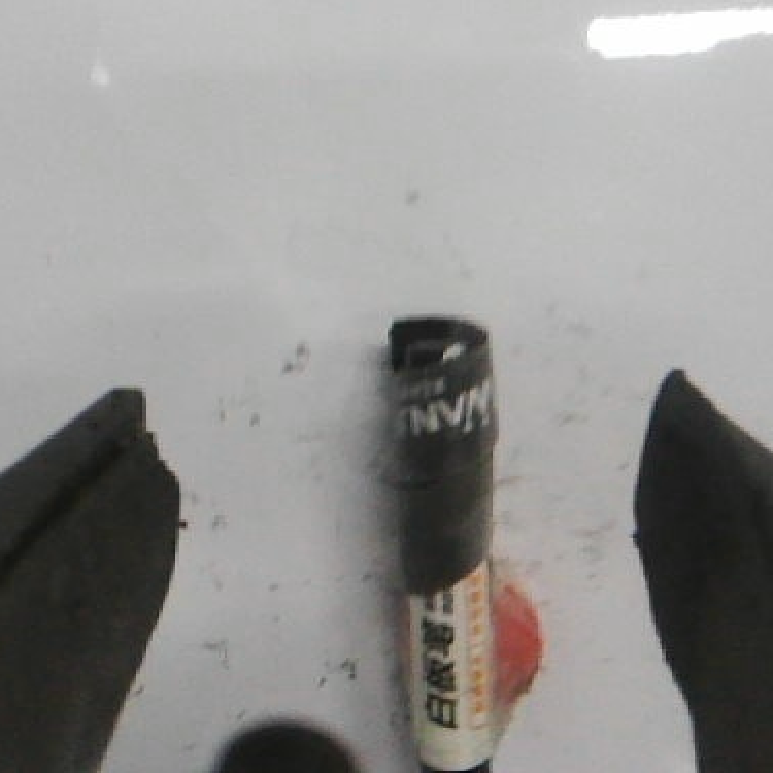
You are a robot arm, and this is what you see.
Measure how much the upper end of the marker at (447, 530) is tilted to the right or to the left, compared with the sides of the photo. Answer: left by 2 deg
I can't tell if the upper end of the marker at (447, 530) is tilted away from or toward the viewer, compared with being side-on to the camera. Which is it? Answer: toward
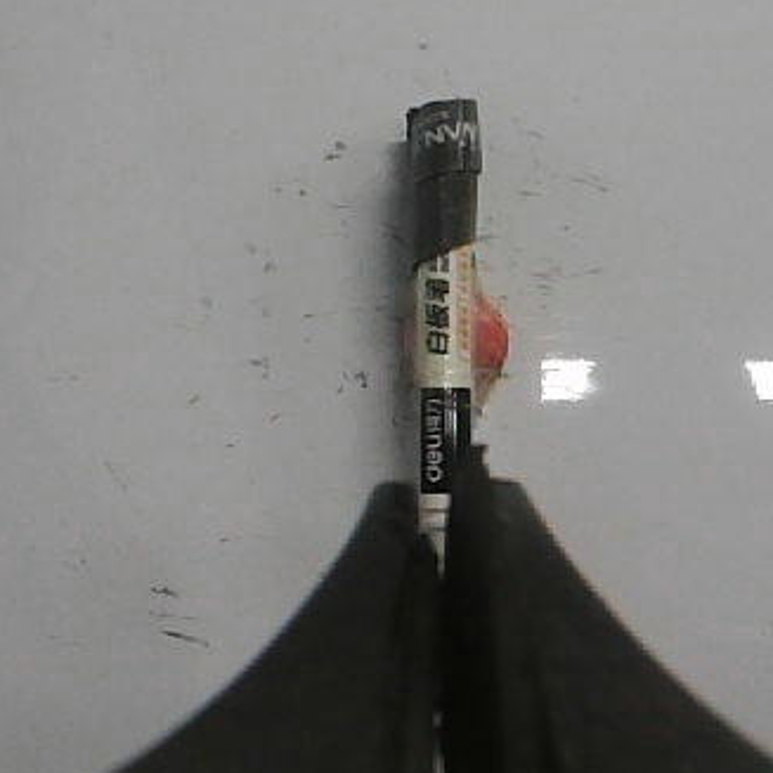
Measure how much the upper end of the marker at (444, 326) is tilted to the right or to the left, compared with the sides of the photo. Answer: right by 1 deg
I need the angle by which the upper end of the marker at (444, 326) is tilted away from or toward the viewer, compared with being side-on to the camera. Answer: 0 deg
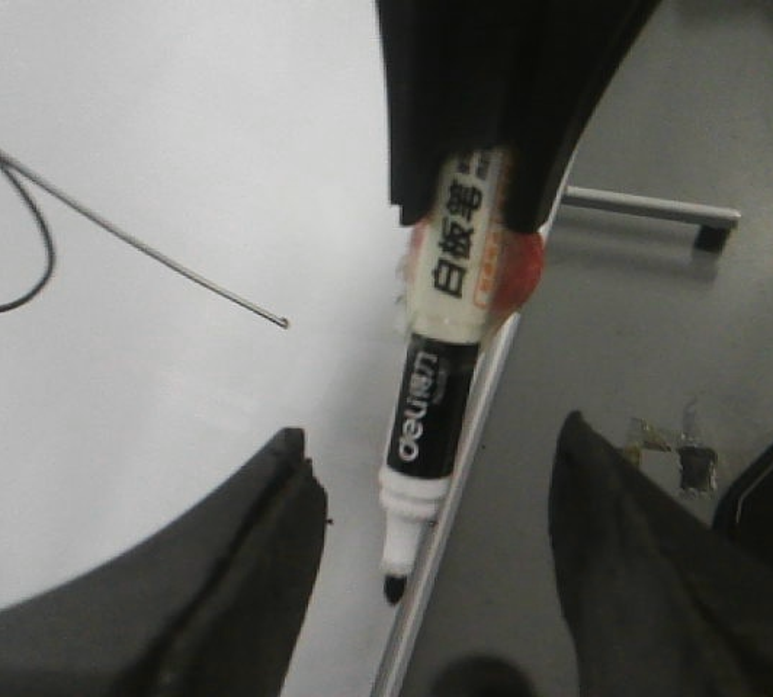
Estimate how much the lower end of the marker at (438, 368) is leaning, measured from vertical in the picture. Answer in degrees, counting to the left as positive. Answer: 12
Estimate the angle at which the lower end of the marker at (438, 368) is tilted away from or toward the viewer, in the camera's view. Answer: away by 17 deg
